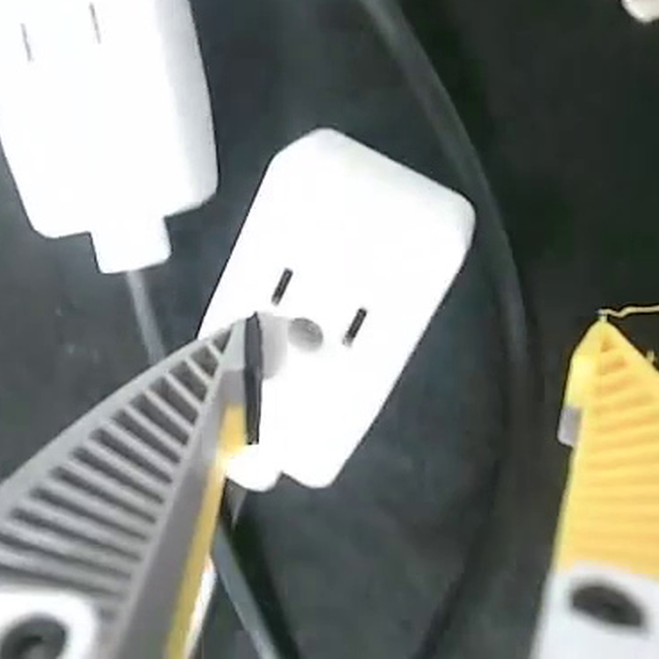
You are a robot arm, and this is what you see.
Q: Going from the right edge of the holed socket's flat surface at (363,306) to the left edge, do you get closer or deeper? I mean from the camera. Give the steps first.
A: Normal (right, down, forward): (-0.24, 0.26, -0.94)
Result: deeper
